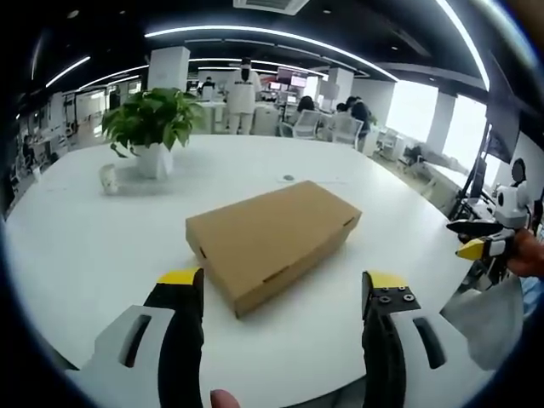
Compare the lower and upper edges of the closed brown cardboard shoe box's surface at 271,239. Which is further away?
The upper edge

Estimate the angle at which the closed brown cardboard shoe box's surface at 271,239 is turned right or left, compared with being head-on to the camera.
9 deg right

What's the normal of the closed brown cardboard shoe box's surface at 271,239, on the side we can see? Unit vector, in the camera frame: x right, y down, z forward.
[0.12, -0.81, -0.57]

